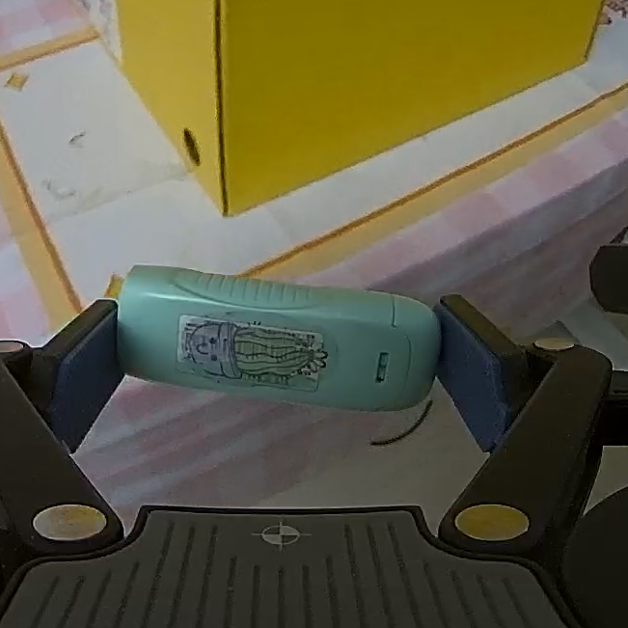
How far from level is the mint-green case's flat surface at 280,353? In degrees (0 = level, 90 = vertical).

55 degrees

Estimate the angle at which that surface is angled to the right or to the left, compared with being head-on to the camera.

6 degrees left

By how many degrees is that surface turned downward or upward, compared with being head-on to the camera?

24 degrees down

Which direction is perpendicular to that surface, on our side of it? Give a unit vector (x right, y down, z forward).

(-0.05, 0.36, -0.93)

